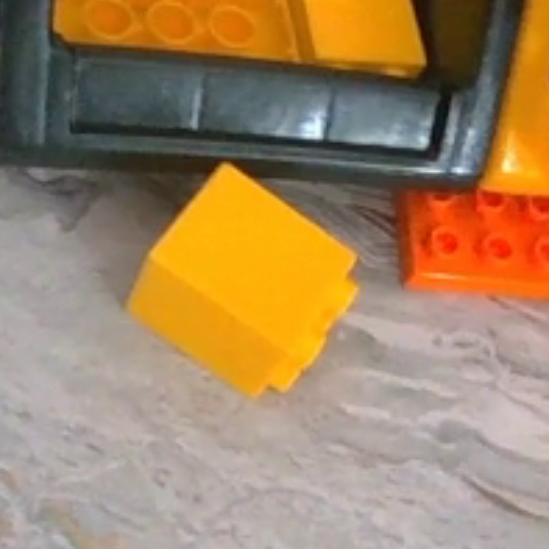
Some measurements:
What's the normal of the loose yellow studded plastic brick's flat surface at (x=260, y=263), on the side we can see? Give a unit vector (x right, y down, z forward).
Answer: [0.28, -0.41, -0.87]
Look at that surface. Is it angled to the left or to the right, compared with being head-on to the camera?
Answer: Right.
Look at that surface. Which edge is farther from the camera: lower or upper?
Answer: Upper.
